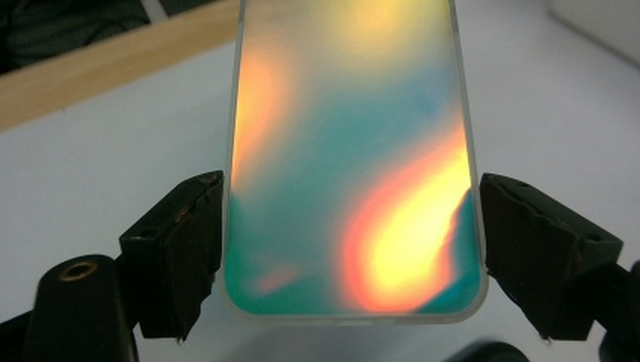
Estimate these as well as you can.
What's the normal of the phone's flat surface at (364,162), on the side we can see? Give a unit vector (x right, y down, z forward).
[-0.01, -0.23, -0.97]
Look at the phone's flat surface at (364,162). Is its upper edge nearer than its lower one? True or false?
false
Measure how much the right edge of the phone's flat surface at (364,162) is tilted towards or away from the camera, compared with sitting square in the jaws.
1 deg towards the camera
